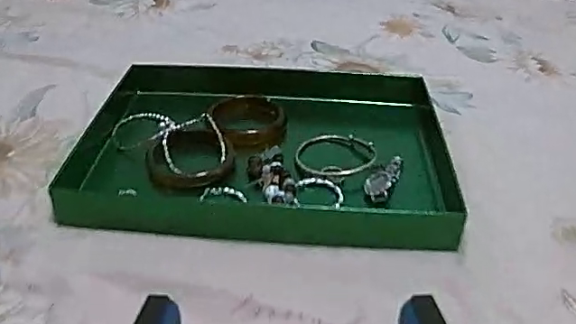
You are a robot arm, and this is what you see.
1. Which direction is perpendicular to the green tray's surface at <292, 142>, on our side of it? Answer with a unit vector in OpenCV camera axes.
(0.03, -0.82, -0.57)
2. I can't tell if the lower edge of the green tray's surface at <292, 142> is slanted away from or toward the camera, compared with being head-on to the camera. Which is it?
toward
